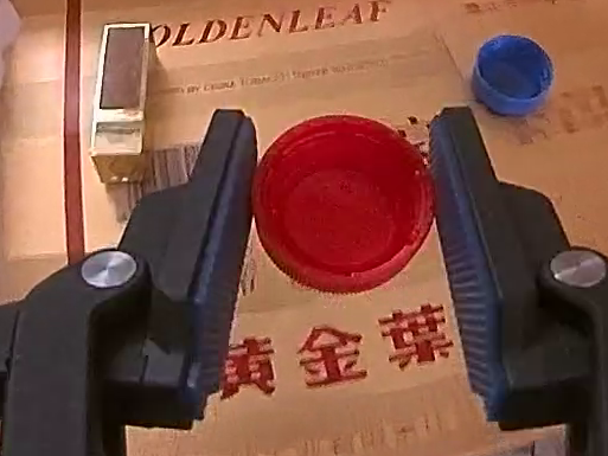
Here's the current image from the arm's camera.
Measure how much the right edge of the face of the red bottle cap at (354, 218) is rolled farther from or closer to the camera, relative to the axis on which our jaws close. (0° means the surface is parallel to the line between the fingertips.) 5° farther from the camera
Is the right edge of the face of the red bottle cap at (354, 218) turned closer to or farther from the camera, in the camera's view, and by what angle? 7° farther from the camera
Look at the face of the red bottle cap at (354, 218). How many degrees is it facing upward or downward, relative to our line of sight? 4° downward
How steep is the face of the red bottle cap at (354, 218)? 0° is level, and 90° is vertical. 30°
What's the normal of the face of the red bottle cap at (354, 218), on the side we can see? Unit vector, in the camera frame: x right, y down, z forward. (0.05, 0.09, -0.99)
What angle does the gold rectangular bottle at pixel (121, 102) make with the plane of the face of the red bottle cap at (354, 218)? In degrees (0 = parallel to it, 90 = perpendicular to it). 31°
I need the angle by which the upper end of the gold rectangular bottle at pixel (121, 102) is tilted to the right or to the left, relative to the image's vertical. 4° to the right
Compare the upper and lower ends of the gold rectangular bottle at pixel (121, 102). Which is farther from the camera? the upper end
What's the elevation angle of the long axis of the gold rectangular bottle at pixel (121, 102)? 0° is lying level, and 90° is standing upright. 1°
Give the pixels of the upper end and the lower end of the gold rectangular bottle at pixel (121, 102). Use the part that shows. (127, 22) and (116, 183)
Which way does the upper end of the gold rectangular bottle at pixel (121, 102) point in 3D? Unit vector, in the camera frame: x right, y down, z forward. (-0.10, -0.89, 0.43)
